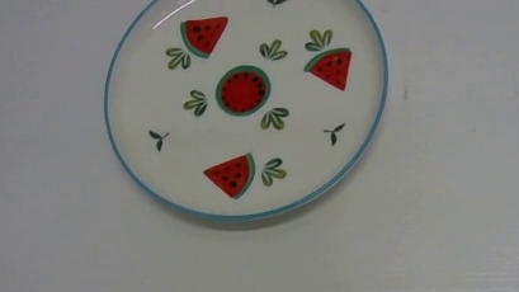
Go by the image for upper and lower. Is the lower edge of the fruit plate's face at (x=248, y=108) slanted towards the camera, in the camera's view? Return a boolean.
True
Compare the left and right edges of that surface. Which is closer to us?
The right edge
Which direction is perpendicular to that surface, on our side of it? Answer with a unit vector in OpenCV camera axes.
(-0.27, -0.50, -0.82)
